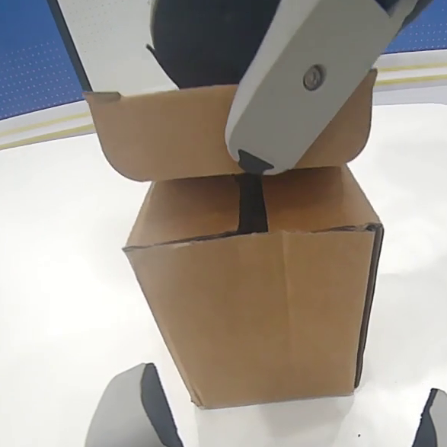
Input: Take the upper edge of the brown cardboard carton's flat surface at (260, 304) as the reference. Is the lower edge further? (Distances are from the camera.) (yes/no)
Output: Yes
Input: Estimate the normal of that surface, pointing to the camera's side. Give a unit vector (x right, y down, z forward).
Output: x=-0.05, y=0.43, z=-0.90
